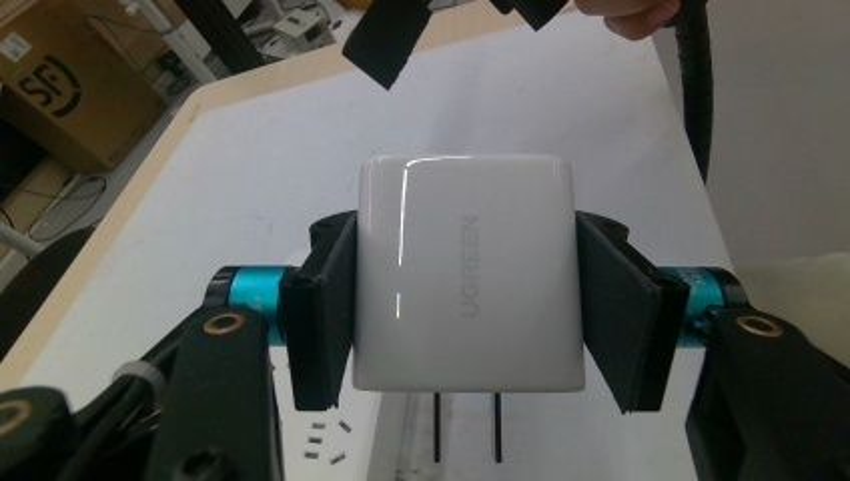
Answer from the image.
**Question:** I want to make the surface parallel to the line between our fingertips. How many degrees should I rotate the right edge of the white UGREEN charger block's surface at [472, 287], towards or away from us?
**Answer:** Turn it away from us by 2°

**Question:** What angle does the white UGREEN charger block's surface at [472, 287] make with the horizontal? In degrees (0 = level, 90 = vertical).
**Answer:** 35°

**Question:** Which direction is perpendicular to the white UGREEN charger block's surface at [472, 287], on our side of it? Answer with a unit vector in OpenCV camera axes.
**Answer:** (-0.04, -0.13, -0.99)

